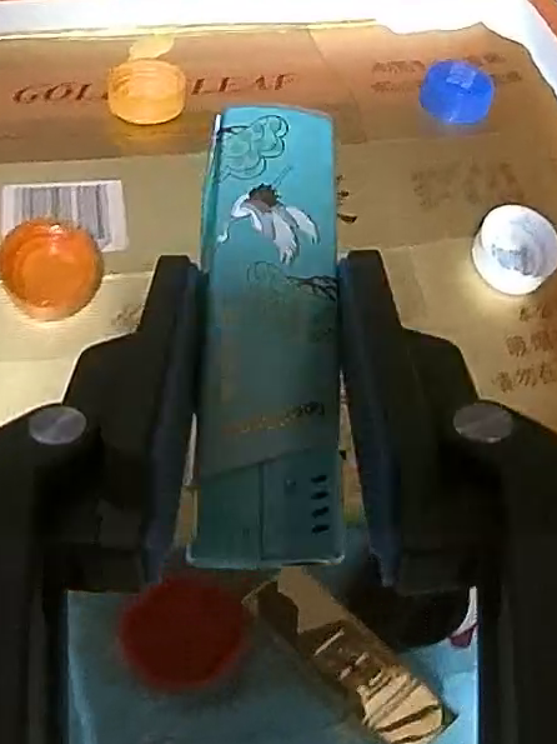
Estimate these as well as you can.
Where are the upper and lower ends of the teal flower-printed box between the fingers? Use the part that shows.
(272, 106) and (270, 568)

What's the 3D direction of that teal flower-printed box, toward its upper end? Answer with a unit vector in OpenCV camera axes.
[0.00, -0.96, 0.28]

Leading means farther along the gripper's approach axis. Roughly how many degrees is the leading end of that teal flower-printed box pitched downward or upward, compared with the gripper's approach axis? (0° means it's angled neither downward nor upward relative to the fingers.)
Upward by 36 degrees

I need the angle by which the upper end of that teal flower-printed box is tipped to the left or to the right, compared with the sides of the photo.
0 degrees

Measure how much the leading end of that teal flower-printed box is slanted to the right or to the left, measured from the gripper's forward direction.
0 degrees

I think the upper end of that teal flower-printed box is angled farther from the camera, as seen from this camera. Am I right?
Yes

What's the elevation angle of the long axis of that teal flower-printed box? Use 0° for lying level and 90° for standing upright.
12 degrees

